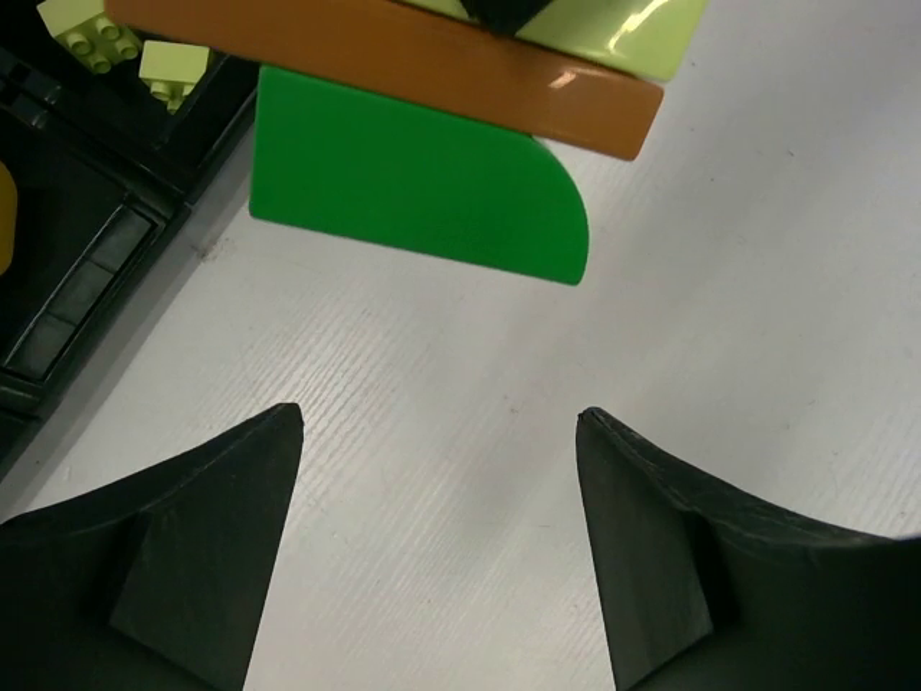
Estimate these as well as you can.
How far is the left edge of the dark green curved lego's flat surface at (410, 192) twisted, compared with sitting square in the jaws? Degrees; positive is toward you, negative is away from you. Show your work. Normal (right, down, forward): x=0.09, y=0.53, z=-0.84
Line between the fingertips: x=1.00, y=0.00, z=0.01
Result: 5
